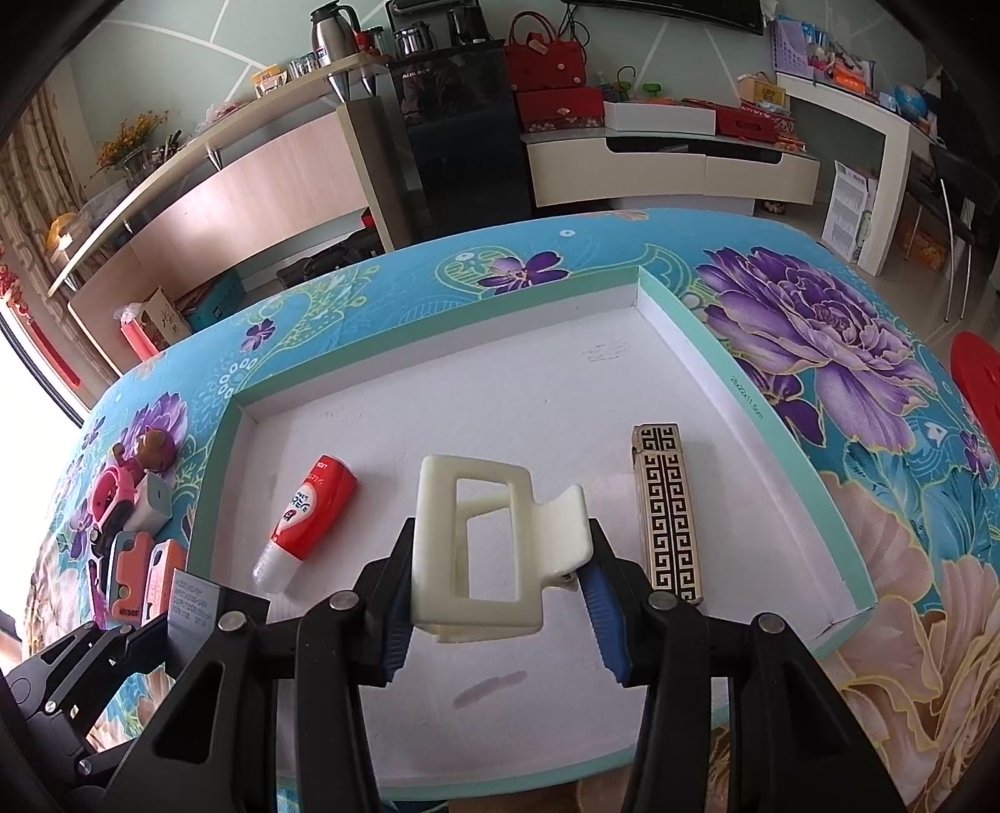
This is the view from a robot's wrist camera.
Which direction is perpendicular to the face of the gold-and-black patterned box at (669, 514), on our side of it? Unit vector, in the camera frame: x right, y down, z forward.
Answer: x=-0.17, y=-0.64, z=-0.75
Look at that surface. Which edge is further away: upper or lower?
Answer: Upper.
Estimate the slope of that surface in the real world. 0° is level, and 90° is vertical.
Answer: 1 degree.
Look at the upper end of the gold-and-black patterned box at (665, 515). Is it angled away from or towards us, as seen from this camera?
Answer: Away.
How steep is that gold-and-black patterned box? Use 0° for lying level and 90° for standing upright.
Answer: 2 degrees.
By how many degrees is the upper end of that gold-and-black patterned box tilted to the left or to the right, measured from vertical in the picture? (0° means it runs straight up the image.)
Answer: 9 degrees left.
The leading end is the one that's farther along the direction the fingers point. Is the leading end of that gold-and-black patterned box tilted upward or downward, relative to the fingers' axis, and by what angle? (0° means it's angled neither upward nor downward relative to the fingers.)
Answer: 39 degrees up.
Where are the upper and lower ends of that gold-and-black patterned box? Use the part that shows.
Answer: (648, 423) and (676, 606)
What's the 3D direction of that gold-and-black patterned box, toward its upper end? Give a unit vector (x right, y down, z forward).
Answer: x=0.06, y=-0.76, z=0.64
